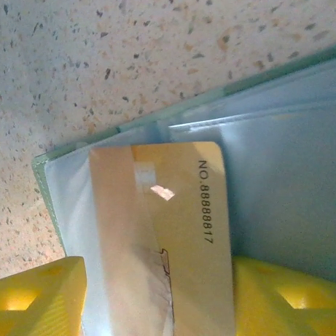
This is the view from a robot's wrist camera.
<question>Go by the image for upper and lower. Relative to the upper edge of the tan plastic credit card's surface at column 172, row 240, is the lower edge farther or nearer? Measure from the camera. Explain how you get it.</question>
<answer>Normal (right, down, forward): x=-0.53, y=0.19, z=-0.82
Result: Farther</answer>
